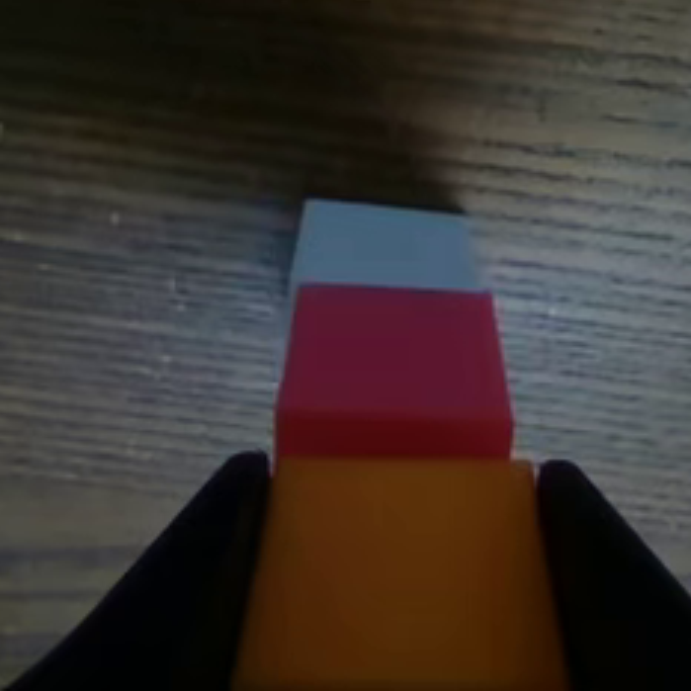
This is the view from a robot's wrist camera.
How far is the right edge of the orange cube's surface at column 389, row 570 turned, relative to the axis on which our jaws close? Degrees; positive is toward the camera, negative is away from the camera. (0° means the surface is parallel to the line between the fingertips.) -1
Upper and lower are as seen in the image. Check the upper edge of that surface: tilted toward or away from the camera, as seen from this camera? away
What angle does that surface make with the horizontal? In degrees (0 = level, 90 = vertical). 80 degrees
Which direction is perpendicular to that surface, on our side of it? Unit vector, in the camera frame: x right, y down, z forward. (-0.03, -0.74, -0.68)
